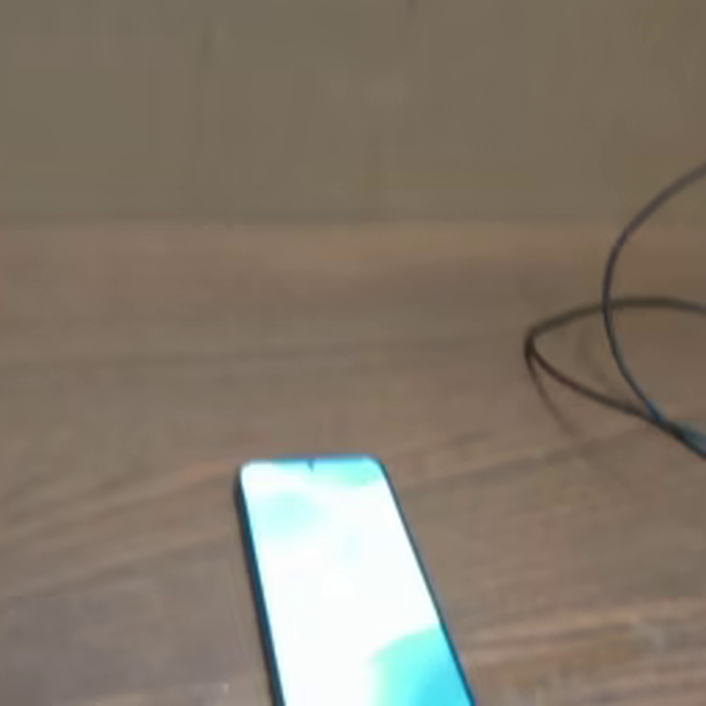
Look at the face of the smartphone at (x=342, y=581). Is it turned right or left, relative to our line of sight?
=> right
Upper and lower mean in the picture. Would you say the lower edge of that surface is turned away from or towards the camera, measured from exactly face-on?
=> towards
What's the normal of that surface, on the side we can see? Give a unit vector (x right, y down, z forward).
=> x=0.17, y=-0.79, z=-0.59
